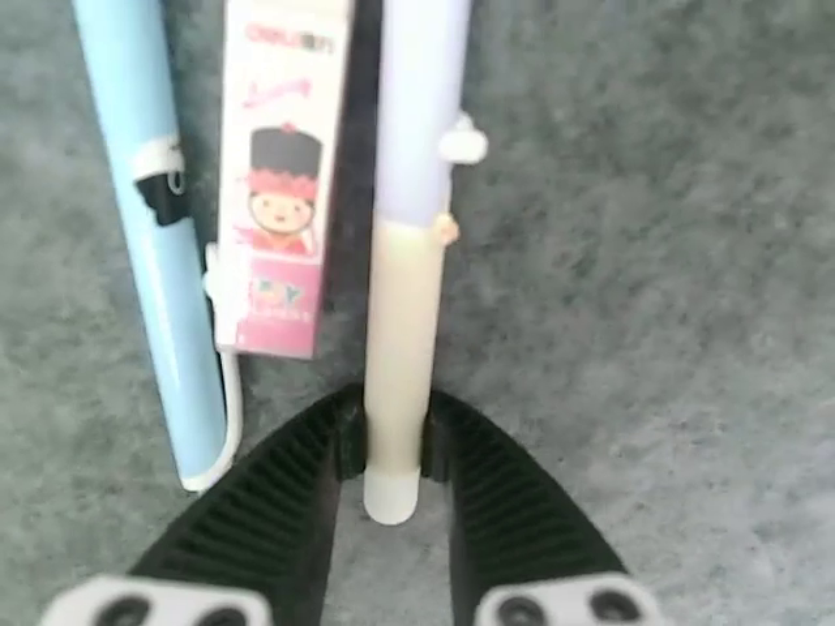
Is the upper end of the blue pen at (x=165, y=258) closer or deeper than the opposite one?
closer
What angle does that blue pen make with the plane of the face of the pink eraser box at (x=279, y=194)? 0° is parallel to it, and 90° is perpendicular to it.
1°
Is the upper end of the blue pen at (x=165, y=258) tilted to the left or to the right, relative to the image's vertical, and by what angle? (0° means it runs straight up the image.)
11° left
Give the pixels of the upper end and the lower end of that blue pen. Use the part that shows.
(x=116, y=0) and (x=210, y=487)
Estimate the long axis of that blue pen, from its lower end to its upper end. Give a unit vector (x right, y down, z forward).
(0.01, -0.90, -0.44)
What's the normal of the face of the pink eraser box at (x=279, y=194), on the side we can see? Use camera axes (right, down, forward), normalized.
(-0.01, 0.43, -0.90)
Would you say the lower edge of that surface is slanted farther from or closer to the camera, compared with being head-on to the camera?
farther
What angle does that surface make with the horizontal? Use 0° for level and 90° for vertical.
1°
